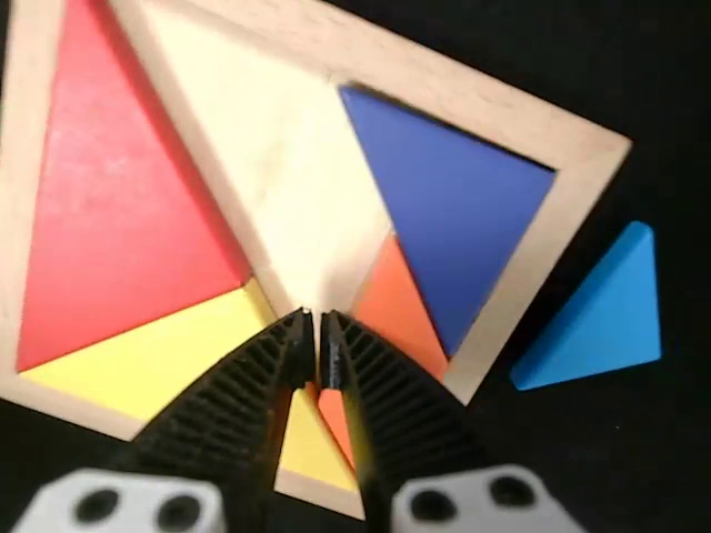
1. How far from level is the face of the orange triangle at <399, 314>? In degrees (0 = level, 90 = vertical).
6°
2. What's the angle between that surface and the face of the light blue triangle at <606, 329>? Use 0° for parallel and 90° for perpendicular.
5°
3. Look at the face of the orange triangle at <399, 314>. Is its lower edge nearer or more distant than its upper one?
more distant
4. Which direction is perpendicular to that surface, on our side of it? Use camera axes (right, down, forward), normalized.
[-0.13, 0.41, -0.90]
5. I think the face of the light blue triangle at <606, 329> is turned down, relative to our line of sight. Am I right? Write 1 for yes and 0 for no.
1
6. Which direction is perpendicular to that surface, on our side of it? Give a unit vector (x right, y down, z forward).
[-0.05, 0.39, -0.92]
